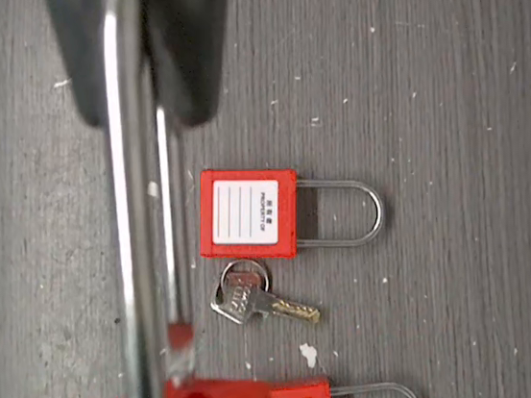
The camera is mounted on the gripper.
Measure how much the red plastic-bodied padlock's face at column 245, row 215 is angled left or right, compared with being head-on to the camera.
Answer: 6° left
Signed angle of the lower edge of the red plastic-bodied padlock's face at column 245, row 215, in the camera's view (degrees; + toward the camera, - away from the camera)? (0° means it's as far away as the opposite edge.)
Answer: 1
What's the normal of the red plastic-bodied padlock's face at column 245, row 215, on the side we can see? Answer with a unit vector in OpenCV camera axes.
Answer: [-0.08, -0.05, -1.00]
